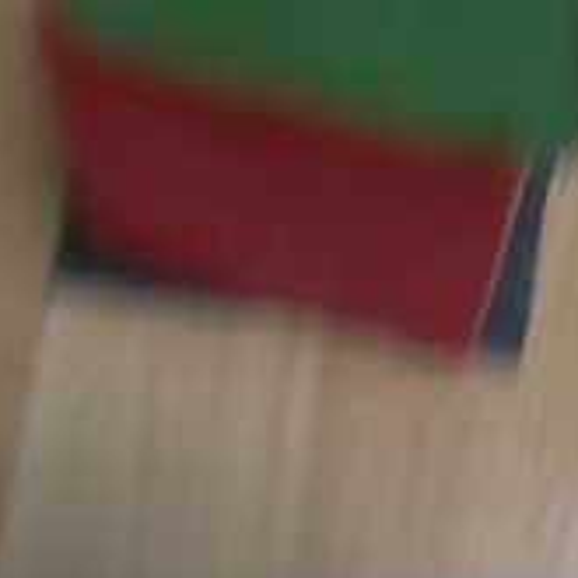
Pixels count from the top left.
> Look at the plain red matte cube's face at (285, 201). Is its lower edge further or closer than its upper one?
further
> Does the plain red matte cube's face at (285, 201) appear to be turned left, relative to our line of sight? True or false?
true
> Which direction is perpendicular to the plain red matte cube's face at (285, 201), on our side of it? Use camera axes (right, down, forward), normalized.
x=-0.30, y=0.84, z=-0.45
